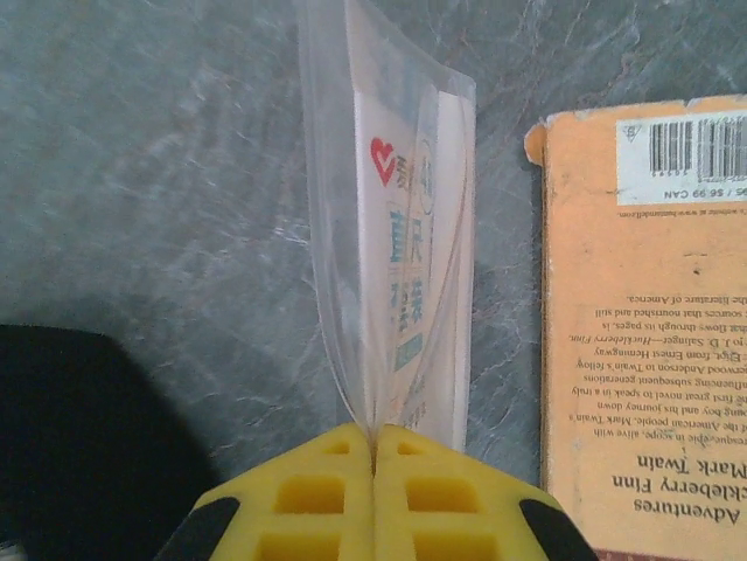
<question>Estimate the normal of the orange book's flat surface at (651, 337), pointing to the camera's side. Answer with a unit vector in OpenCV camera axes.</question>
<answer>[-0.28, -0.01, -0.96]</answer>
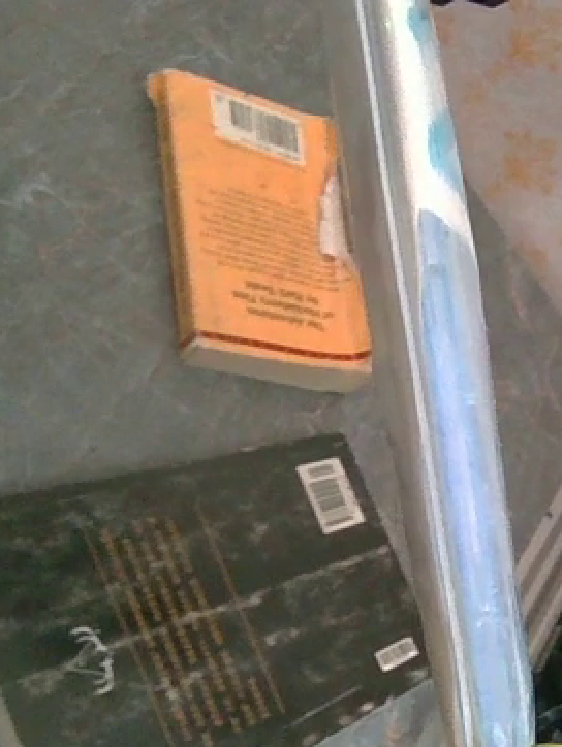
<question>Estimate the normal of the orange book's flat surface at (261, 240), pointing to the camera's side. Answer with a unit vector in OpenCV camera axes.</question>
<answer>[0.47, -0.43, -0.77]</answer>
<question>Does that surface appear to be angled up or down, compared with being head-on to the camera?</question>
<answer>Up.</answer>
